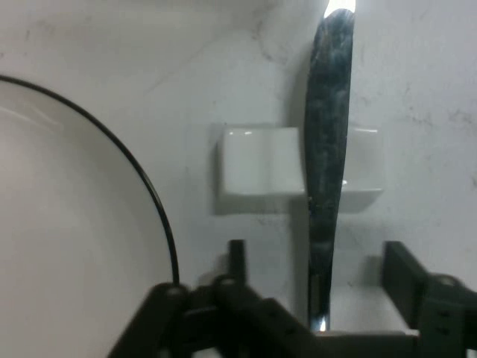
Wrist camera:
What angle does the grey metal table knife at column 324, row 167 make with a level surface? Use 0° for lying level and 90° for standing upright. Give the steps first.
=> Ends: lower column 319, row 331; upper column 331, row 0
Axis, upper to lower (right, down, forward): (-0.04, 1.00, -0.04)
Up: (0.03, -0.20, -0.98)
Result: 9 deg
